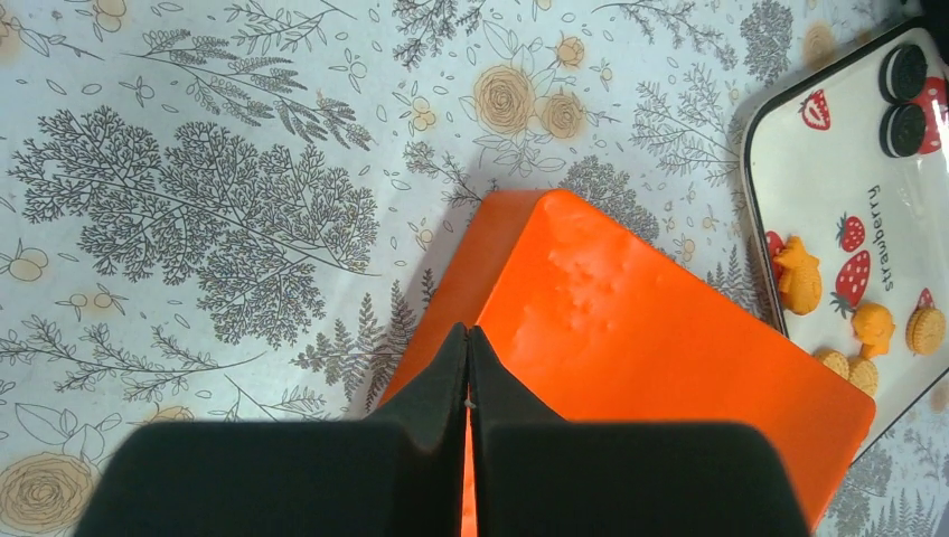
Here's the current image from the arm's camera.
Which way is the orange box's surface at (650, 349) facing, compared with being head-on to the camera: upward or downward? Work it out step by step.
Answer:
Normal (right, down, forward): x=0.35, y=0.15, z=-0.93
Result: down
